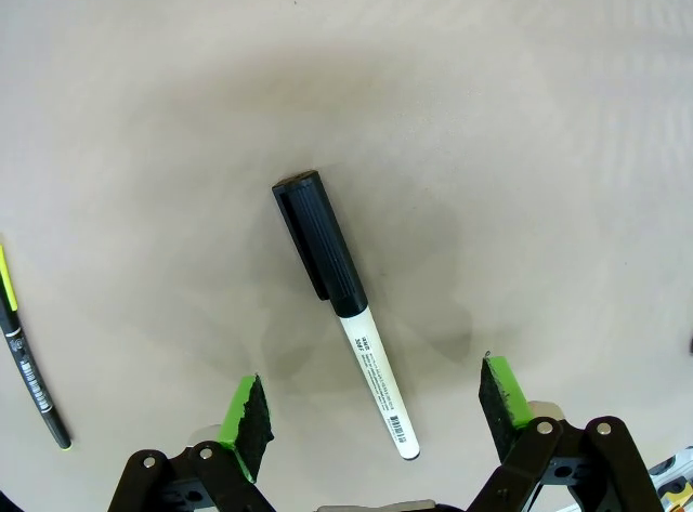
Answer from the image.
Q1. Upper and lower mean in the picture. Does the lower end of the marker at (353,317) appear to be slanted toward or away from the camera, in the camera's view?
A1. away

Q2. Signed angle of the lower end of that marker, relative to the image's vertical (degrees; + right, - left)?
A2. 23

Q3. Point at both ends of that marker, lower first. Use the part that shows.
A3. (414,458) and (293,175)

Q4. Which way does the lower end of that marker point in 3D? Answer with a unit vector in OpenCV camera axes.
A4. x=0.34, y=0.86, z=0.39

